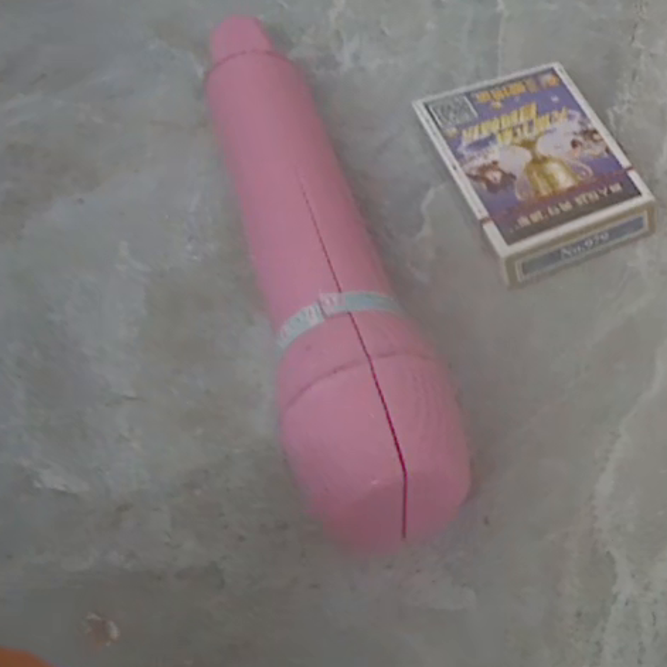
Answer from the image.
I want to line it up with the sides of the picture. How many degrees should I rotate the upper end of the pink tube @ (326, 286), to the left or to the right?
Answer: turn it 20° right
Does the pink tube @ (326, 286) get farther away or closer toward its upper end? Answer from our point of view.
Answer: farther away
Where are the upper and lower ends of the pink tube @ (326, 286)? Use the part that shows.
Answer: (230, 18) and (416, 539)
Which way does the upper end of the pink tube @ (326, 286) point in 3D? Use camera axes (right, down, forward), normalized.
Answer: x=-0.23, y=-0.67, z=0.71
